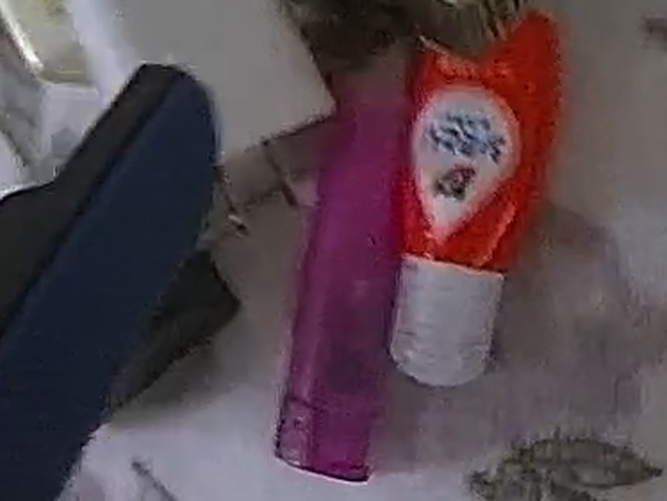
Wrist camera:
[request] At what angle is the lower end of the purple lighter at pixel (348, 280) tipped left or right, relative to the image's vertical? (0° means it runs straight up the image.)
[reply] Left by 8°
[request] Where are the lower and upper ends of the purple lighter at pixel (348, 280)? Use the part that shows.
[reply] (323, 477) and (377, 81)
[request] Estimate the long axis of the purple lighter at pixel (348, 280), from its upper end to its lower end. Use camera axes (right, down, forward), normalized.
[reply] (-0.16, 0.99, -0.02)
